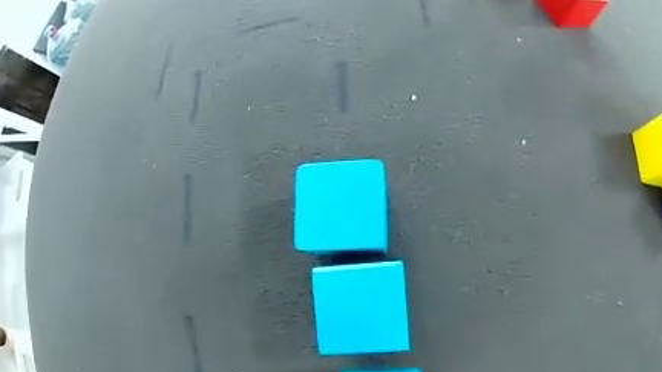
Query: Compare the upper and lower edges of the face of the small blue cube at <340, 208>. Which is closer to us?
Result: The lower edge.
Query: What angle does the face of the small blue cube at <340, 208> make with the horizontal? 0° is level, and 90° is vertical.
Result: 1°.
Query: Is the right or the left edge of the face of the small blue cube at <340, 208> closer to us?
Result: The right edge.
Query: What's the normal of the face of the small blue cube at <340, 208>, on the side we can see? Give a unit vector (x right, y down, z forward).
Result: x=-0.21, y=-0.30, z=-0.93
